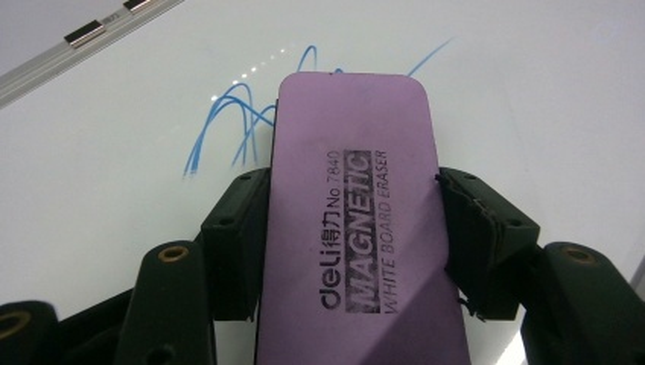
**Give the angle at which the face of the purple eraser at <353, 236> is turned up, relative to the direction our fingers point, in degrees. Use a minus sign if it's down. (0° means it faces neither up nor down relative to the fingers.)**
42

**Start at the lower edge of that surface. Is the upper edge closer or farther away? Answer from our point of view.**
Farther away

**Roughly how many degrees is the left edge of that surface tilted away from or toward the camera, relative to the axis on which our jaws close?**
Toward by 2°

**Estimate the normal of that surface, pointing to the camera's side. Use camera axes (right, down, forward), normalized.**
(0.04, -0.41, -0.91)

